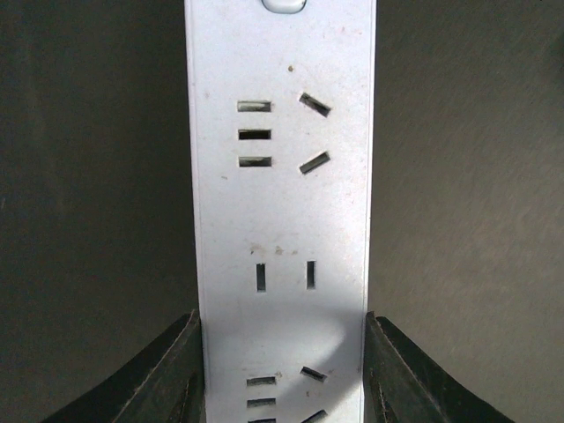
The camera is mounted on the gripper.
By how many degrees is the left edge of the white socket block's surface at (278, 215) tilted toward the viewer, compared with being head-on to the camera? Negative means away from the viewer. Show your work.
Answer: Normal (right, down, forward): (0.11, 0.14, -0.98)
Result: 6
